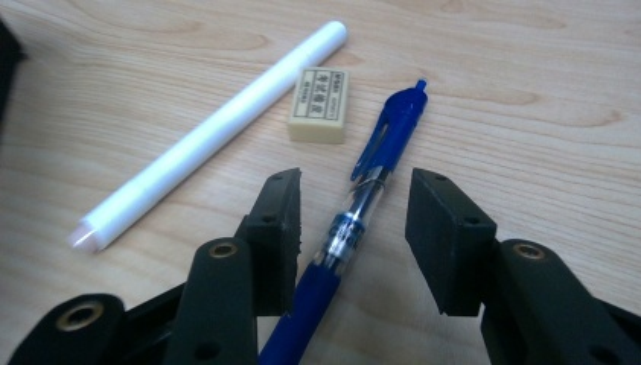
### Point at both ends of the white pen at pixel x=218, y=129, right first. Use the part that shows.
x=343, y=25 and x=76, y=249

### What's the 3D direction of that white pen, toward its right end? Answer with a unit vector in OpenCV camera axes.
(0.65, -0.68, 0.34)

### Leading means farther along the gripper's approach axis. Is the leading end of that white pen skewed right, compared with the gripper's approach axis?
Yes

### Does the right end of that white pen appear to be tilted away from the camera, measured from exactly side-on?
Yes

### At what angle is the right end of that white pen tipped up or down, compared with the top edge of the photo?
40 deg up

